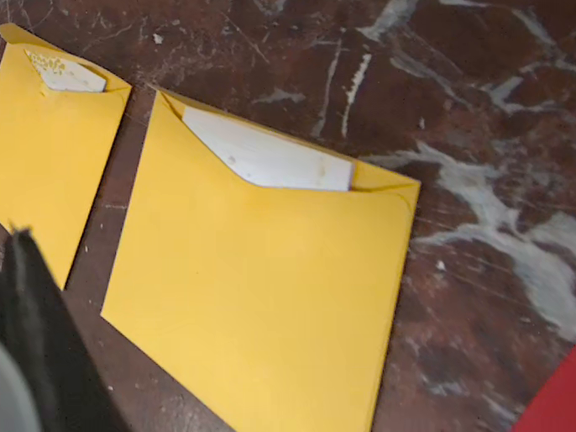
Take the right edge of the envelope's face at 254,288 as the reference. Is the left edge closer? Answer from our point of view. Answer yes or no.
no
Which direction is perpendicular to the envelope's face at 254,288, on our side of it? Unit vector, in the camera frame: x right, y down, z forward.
x=-0.43, y=-0.01, z=-0.90
